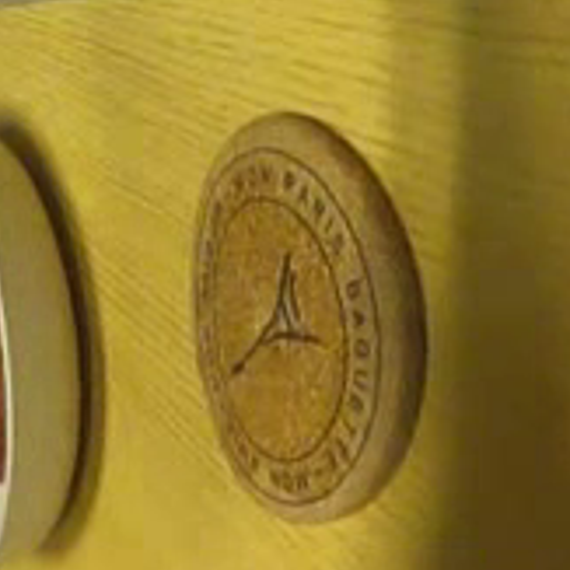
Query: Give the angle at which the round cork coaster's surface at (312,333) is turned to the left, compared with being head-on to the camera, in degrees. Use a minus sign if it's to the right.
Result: 59
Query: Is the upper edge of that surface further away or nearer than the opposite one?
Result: nearer
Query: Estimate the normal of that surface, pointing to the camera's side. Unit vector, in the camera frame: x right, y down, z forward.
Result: x=-0.86, y=0.14, z=-0.50
